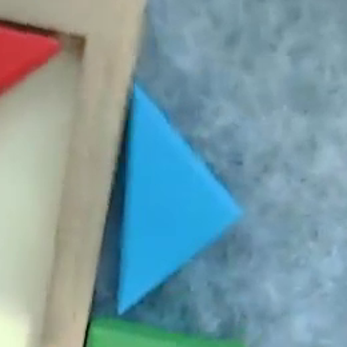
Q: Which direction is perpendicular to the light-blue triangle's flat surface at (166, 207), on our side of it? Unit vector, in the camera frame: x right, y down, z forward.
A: (0.05, 0.12, -0.99)
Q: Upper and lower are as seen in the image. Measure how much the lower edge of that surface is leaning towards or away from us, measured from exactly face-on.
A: 10 degrees away from us
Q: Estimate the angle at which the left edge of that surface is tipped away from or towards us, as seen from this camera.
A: 2 degrees towards us
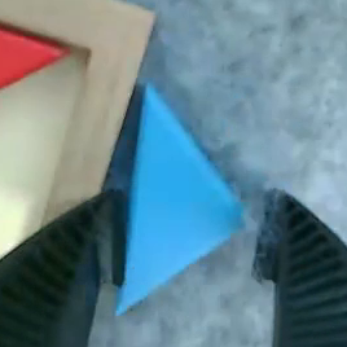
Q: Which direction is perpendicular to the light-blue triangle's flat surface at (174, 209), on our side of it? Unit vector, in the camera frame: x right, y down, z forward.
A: (0.04, 0.23, -0.97)
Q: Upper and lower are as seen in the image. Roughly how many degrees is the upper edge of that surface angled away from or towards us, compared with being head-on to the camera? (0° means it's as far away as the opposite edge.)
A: 17 degrees towards us
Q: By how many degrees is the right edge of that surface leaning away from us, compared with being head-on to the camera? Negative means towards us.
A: 3
